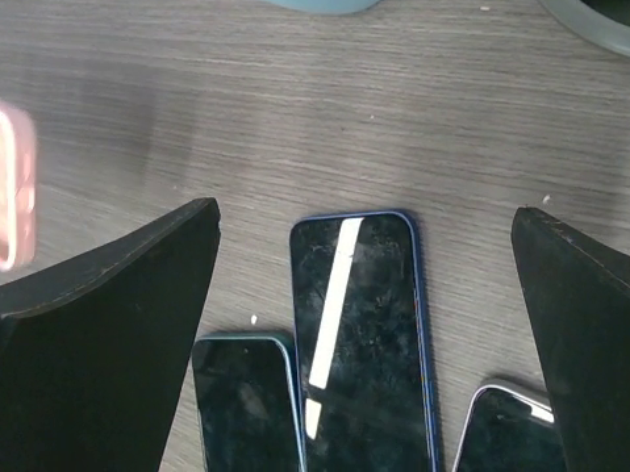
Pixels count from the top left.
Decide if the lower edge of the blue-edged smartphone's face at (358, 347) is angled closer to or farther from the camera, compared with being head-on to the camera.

Farther from the camera.

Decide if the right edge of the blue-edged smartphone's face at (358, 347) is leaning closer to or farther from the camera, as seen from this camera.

Closer to the camera.

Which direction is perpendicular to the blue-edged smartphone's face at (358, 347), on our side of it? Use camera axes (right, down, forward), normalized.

(-0.53, 0.09, -0.84)

